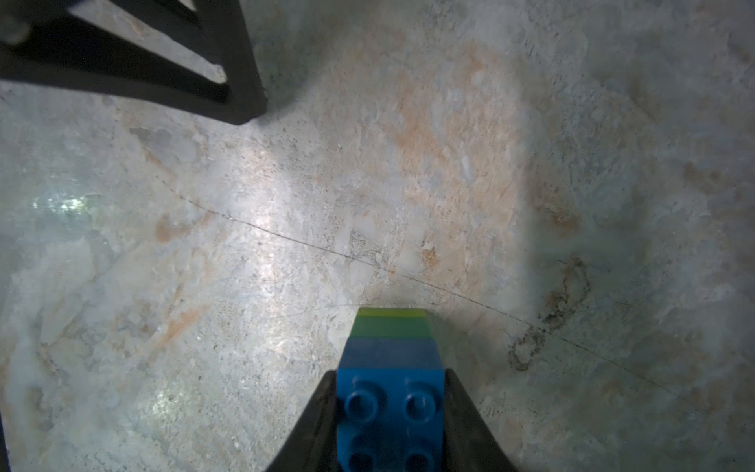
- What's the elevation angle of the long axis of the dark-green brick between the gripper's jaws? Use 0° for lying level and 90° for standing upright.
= 1°
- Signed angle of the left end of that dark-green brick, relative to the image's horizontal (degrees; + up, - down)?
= 1
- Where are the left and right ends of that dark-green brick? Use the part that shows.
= (350, 326) and (431, 327)
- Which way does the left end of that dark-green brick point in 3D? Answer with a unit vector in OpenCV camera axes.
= [-1.00, -0.01, 0.03]
